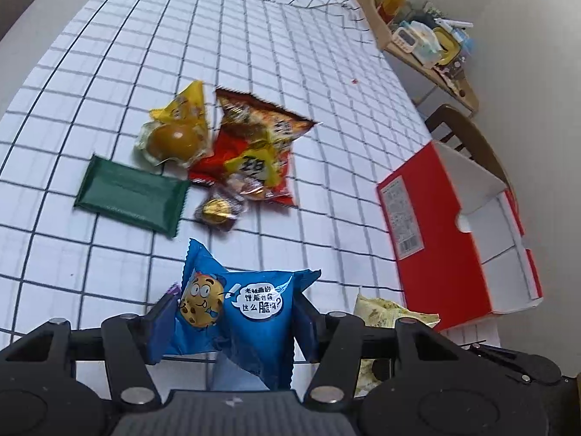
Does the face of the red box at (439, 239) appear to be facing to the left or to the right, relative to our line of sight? left
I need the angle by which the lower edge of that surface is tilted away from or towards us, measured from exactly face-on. towards by 6°
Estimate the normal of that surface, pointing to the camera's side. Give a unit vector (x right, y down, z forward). x=-0.84, y=-0.12, z=-0.52
